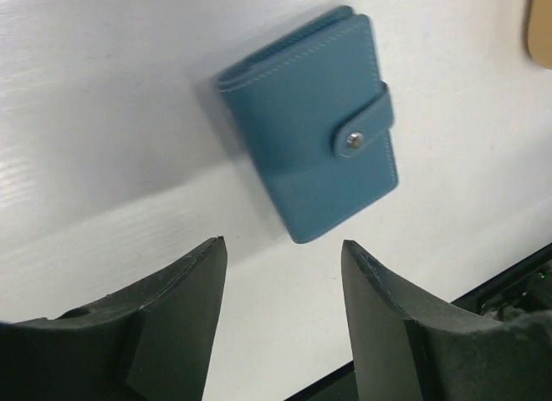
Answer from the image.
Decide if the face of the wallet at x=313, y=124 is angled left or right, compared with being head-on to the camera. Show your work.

Normal (right, down, forward): x=0.40, y=0.48, z=-0.78
Result: Right.

